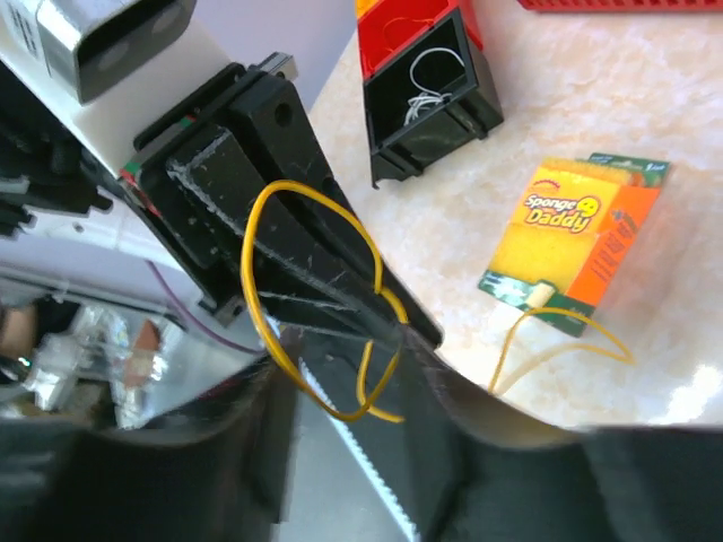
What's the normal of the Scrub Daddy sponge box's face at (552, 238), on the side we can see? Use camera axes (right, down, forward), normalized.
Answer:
[-0.67, -0.27, -0.69]
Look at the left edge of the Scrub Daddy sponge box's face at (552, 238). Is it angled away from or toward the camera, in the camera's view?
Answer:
away
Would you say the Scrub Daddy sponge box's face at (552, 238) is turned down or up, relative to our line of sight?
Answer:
up
